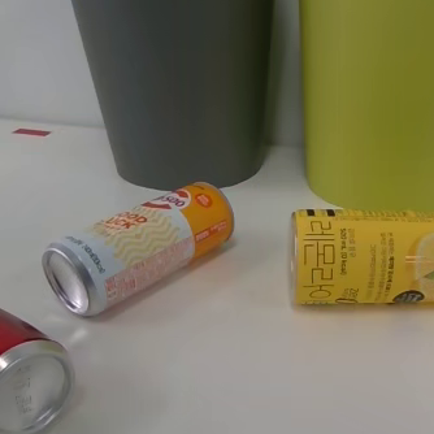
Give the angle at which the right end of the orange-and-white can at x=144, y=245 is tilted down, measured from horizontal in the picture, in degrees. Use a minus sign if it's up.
-28
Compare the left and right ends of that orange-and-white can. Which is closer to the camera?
Left.
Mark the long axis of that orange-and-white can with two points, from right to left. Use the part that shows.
x=227, y=201 and x=54, y=292
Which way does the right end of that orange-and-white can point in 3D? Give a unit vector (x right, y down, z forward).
x=0.67, y=-0.38, z=0.64
